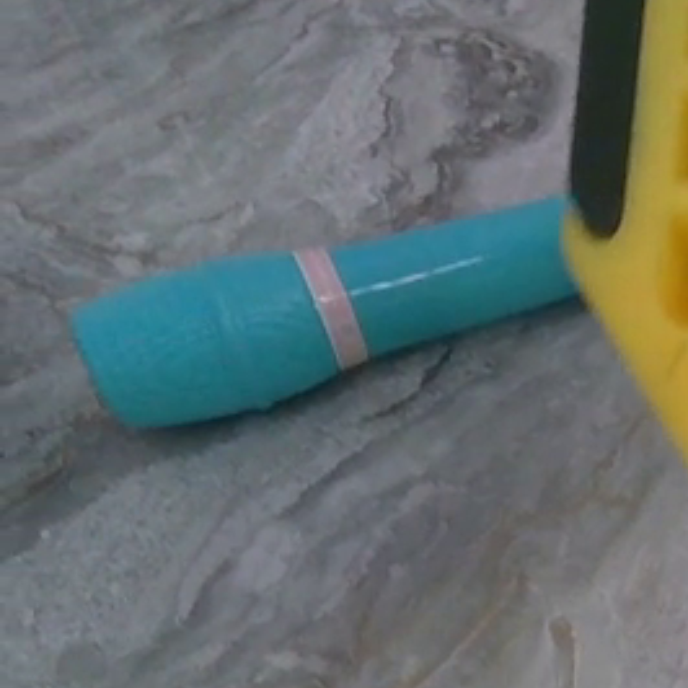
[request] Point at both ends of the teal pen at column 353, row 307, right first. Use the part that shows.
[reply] column 579, row 244 and column 91, row 380
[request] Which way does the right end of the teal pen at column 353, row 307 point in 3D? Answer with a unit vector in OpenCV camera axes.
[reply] (0.94, -0.33, 0.11)
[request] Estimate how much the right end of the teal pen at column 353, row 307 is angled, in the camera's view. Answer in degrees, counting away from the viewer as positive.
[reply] 8
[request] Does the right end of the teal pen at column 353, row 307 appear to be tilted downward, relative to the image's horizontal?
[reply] Nope.
